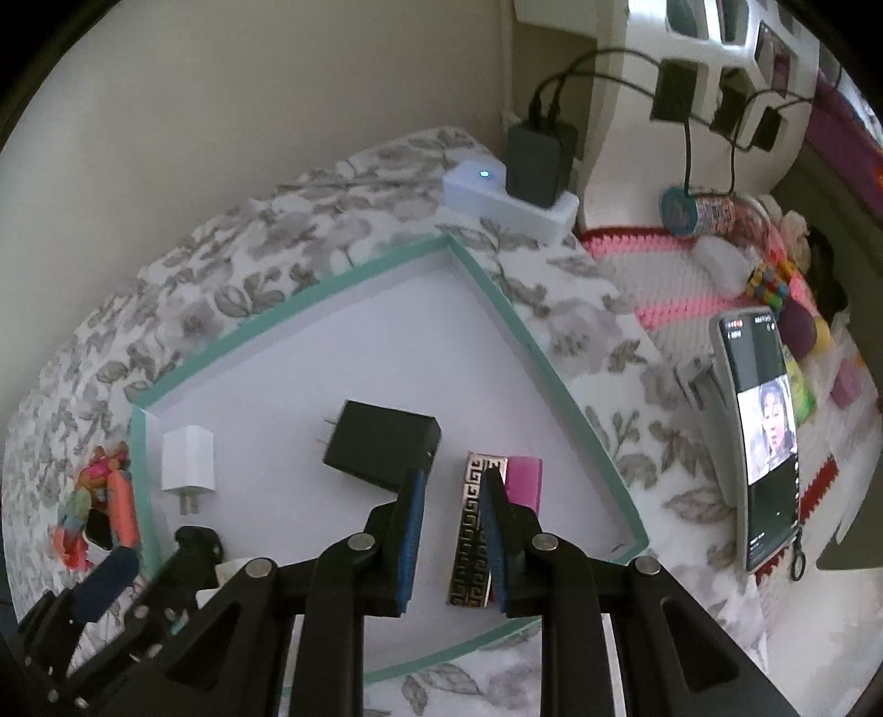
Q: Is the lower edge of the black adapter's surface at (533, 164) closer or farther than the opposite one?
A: farther
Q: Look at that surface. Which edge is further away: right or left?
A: left
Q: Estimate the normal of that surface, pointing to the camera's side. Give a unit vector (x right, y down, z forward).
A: (-0.53, 0.78, -0.33)
